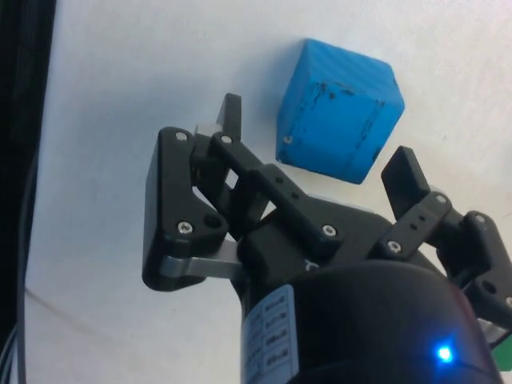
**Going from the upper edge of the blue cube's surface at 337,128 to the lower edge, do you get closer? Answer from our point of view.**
nope

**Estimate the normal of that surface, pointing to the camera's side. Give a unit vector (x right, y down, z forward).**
x=-0.05, y=0.60, z=-0.80

